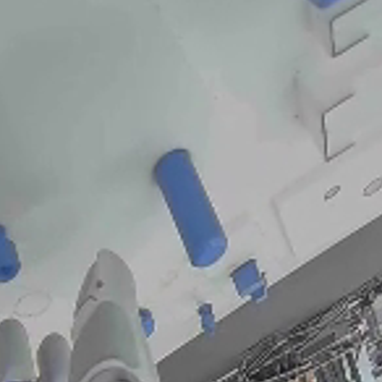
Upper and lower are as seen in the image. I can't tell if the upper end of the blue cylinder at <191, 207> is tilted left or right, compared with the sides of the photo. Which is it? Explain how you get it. Ends: upper <166, 154>; lower <213, 261>
Result: left
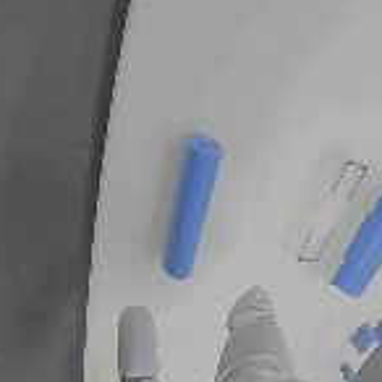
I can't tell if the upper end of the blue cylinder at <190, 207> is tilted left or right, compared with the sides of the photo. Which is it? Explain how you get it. Ends: upper <207, 136>; lower <175, 278>
Result: right
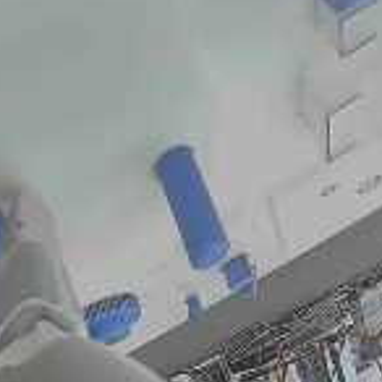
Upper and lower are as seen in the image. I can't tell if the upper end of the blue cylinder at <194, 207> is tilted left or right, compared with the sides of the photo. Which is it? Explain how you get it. Ends: upper <169, 150>; lower <217, 264>
Result: left
